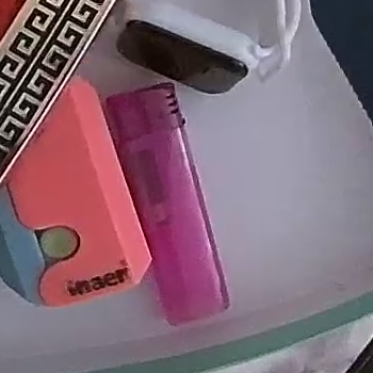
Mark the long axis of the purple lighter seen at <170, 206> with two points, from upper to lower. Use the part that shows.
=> <136, 89> and <203, 320>
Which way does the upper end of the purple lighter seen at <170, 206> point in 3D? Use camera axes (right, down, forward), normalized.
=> [-0.27, -0.93, -0.25]
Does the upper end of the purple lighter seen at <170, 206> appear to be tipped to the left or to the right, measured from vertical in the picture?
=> to the left
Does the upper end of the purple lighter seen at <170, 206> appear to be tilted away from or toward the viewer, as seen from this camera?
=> toward the viewer
